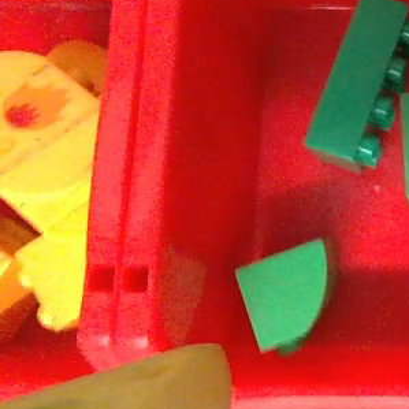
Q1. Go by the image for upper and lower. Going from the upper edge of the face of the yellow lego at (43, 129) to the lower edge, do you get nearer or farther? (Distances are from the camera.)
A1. Nearer.

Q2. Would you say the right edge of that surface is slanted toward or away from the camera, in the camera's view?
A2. Toward.

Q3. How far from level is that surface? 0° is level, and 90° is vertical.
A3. 23 degrees.

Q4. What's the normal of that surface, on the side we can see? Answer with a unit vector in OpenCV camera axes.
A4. x=-0.20, y=-0.44, z=-0.87

